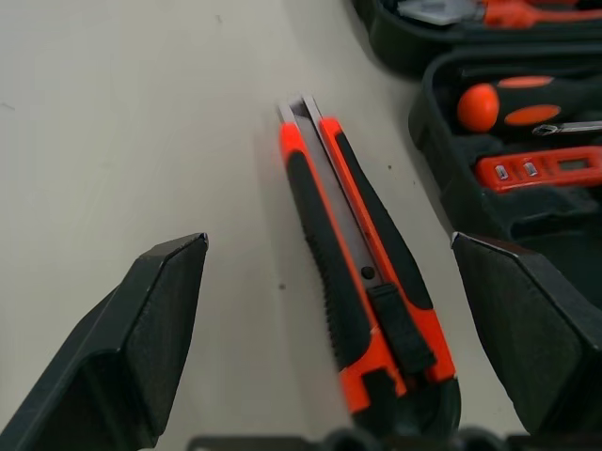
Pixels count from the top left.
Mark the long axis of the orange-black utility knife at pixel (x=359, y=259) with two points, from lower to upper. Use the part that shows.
(x=426, y=440) and (x=299, y=98)
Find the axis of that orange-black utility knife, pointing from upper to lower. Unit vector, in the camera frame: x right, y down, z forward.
x=0.25, y=0.83, z=-0.51
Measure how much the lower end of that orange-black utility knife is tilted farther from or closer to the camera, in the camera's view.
Closer to the camera by 28 deg.
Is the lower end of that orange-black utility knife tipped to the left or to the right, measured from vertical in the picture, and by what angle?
To the right by 20 deg.
